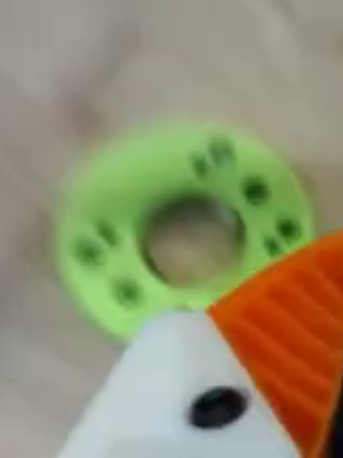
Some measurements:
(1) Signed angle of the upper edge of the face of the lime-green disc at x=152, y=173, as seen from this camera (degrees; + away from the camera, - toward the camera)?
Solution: -1
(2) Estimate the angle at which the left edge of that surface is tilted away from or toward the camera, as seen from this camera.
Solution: away from the camera by 2 degrees
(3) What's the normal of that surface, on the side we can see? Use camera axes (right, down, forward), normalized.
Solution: [-0.01, 0.08, -1.00]
